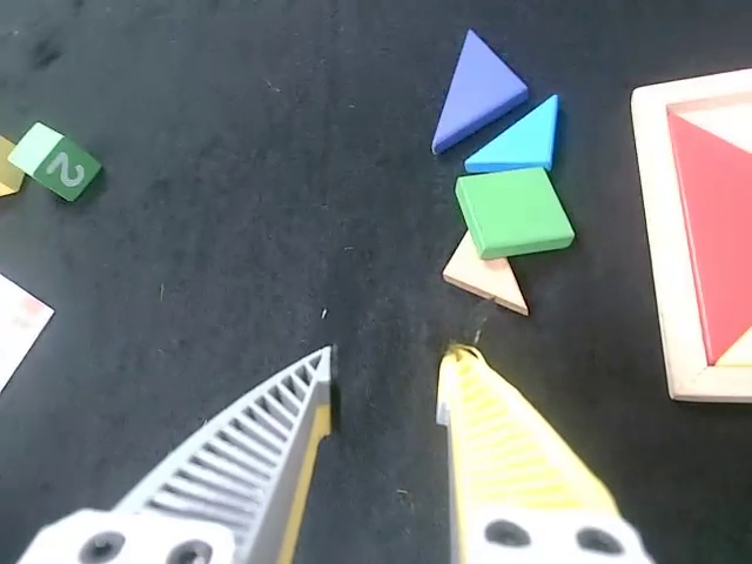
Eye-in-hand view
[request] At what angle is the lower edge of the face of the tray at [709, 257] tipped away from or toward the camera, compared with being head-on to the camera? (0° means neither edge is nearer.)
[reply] 25 degrees toward
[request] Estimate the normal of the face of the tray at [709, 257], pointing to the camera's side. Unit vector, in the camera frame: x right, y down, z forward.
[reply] (-0.32, -0.38, -0.87)
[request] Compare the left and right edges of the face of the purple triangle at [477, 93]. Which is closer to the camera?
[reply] right
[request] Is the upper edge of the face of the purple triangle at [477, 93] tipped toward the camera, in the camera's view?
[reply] no
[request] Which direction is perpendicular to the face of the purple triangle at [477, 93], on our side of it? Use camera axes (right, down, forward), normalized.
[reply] (-0.28, -0.43, -0.86)
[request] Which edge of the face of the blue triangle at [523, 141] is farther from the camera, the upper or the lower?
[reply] upper
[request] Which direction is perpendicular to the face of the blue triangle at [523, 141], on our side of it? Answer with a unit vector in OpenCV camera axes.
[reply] (-0.31, -0.39, -0.87)
